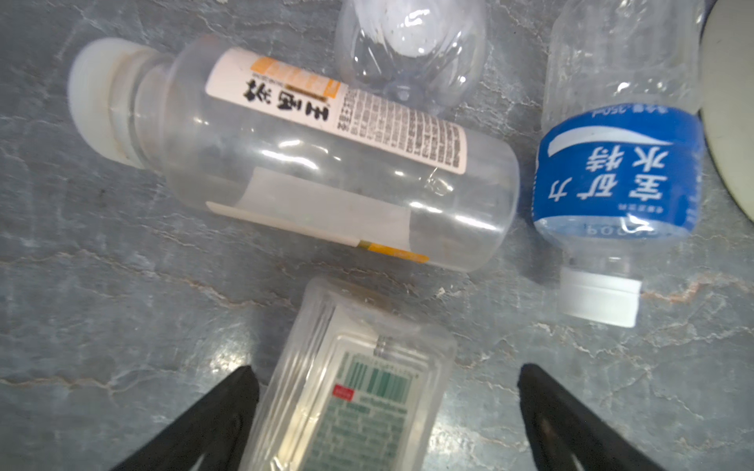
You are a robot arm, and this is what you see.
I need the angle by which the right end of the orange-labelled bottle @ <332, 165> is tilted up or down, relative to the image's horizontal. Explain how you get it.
Ends: right <514, 218>; left <67, 89>
Result: Down by 16°.

